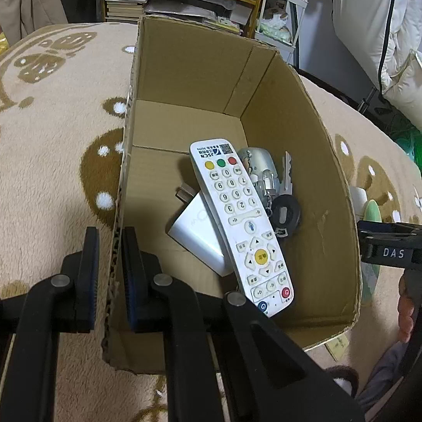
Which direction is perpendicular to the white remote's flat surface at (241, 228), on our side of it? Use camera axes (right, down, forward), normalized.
x=0.32, y=-0.39, z=-0.86

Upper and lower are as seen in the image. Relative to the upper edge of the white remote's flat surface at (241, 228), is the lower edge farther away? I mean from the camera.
no

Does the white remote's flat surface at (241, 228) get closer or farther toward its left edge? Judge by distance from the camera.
closer

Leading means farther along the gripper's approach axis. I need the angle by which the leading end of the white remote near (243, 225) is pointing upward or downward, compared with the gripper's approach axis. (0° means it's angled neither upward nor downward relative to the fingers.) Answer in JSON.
{"direction": "up", "degrees": 41}

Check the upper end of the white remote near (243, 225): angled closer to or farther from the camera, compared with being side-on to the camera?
farther

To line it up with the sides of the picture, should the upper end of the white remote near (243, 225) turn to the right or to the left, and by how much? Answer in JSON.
{"turn": "right", "degrees": 22}

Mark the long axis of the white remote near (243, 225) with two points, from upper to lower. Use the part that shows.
(201, 138) and (274, 315)

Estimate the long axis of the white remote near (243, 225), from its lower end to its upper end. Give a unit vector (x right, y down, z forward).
x=-0.39, y=-0.88, z=0.27

